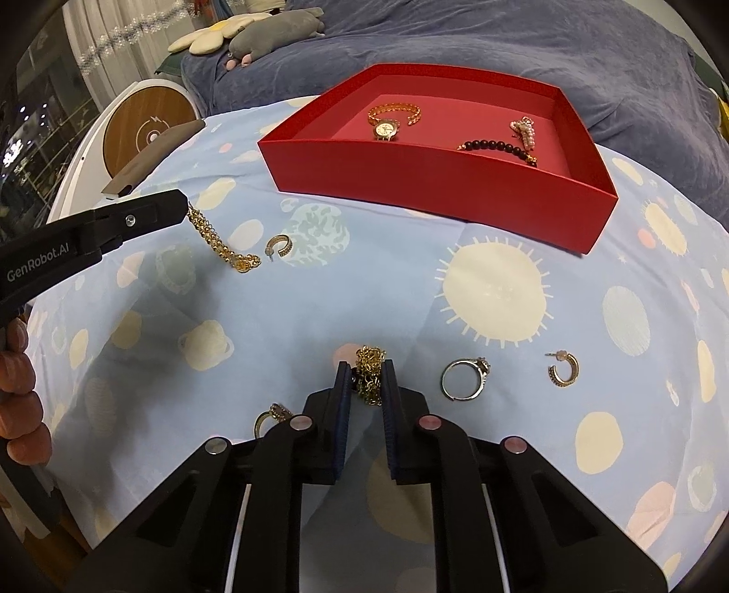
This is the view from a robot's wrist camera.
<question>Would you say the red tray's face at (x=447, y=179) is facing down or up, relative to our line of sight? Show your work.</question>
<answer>Normal (right, down, forward): (-0.39, 0.81, -0.43)
Result: down</answer>
